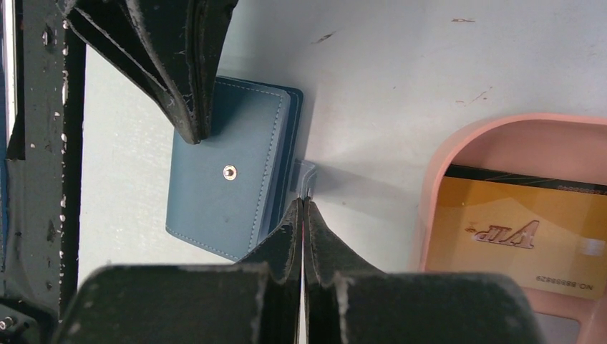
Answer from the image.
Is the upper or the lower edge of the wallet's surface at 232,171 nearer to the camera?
Upper
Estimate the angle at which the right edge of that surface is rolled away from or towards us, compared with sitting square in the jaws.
Towards by 17 deg
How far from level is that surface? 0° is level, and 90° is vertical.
4 deg
